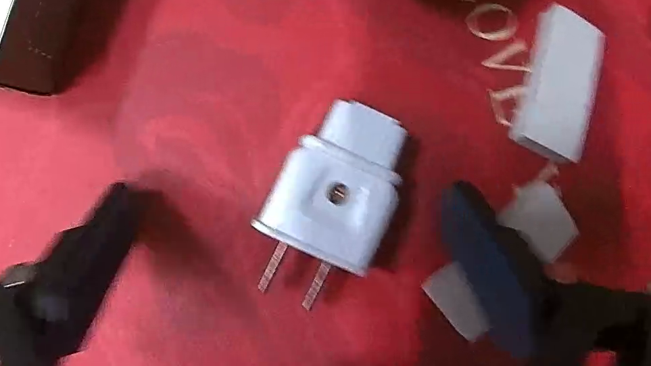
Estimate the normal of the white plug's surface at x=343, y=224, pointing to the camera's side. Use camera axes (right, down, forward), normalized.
[0.11, -0.02, -0.99]
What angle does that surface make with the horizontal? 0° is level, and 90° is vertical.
4°
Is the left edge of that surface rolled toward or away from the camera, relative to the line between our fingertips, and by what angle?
1° toward the camera
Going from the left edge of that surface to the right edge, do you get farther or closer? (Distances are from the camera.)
farther
